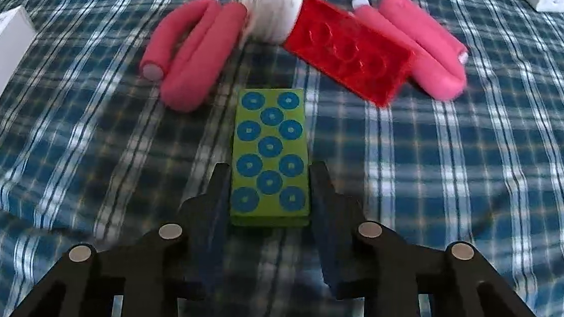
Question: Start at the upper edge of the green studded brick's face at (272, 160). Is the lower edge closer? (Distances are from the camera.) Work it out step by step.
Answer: Normal (right, down, forward): [0.00, -0.51, -0.86]
Result: Yes.

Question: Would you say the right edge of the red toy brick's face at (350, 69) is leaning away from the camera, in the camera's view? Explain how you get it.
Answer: Normal (right, down, forward): [-0.56, 0.32, -0.77]
Result: No.

